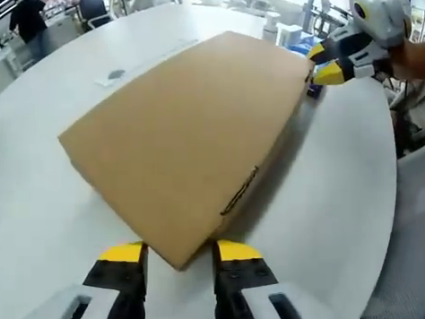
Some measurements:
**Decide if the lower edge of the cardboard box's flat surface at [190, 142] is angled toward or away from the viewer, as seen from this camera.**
Toward

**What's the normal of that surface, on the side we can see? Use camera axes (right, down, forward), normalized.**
(0.07, -0.54, -0.84)

